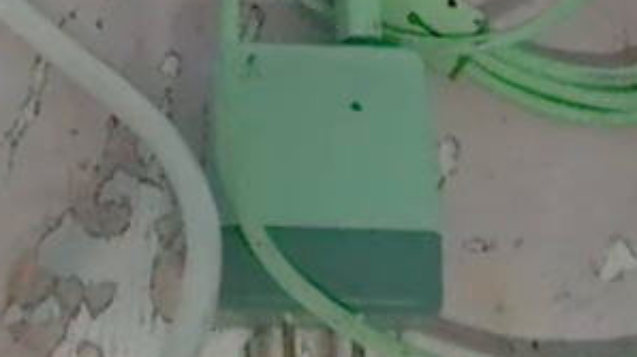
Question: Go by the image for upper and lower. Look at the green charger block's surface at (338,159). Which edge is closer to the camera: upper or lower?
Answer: lower

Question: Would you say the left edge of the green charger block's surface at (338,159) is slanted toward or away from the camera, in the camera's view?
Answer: toward

